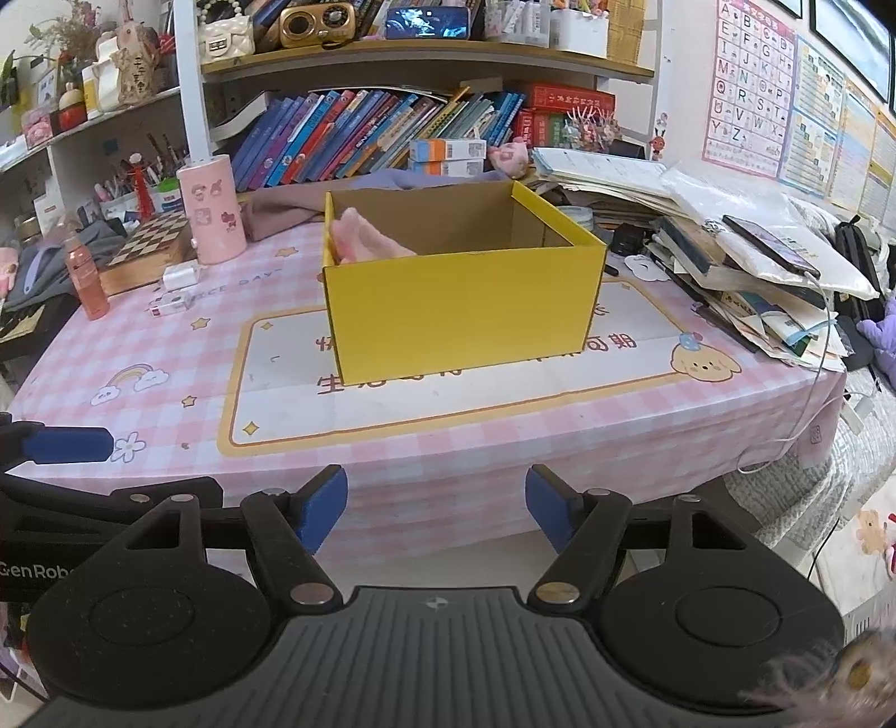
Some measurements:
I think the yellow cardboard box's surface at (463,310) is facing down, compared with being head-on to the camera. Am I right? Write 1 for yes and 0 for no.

1

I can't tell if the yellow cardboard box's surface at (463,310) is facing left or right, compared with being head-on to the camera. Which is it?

right

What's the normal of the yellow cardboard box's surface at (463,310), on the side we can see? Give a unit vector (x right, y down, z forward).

[0.24, 0.64, -0.73]

